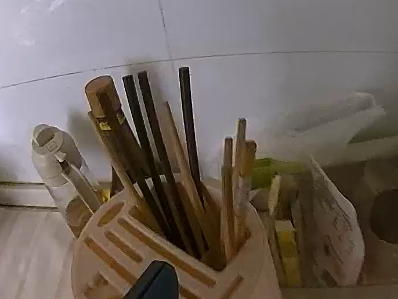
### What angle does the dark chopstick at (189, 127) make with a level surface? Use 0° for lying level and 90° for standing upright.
76 deg

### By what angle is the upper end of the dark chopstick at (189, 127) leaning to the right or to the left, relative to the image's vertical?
To the left by 7 deg

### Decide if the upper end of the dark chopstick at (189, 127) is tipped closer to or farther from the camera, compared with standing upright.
Farther from the camera

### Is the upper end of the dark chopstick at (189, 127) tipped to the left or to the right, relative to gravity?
To the right

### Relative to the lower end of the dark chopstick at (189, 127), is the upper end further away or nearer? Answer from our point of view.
Nearer

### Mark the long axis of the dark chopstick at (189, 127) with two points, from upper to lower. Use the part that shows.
(183, 66) and (197, 187)

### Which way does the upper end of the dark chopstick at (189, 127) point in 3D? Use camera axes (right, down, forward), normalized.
[-0.11, -0.88, -0.46]

